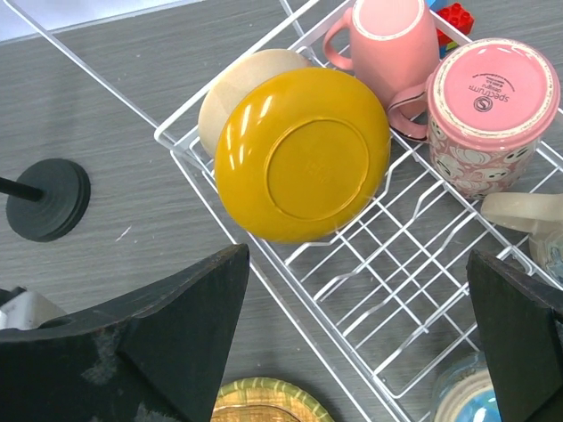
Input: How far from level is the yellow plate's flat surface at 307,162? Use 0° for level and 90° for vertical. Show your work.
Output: Normal (right, down, forward): [0.29, 0.46, -0.84]
Up: [-0.37, -0.26, -0.89]
Result: 59°
